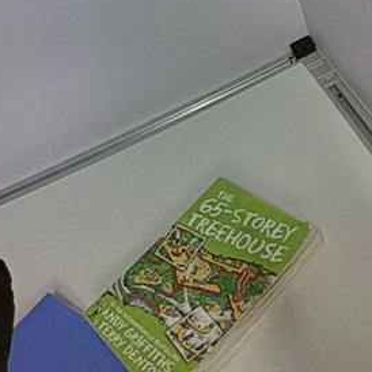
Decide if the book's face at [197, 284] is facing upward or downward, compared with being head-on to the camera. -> upward
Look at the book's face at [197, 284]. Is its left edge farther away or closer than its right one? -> farther away
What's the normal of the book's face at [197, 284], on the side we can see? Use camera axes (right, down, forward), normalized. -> [-0.42, -0.59, -0.70]
